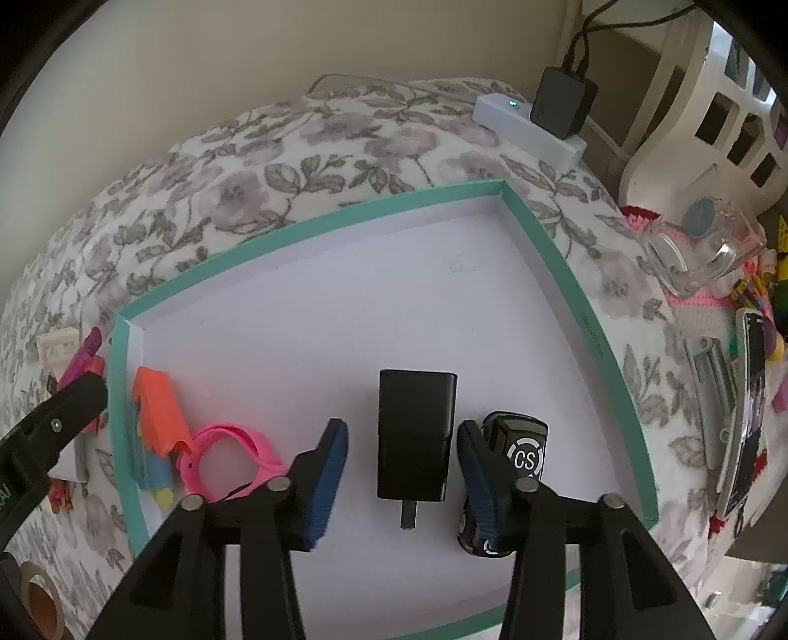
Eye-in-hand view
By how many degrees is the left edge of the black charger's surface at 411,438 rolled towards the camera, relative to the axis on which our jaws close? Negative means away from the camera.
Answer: -1
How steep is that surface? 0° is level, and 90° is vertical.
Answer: 9°
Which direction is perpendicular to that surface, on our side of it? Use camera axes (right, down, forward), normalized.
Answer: [-0.04, -0.27, -0.96]
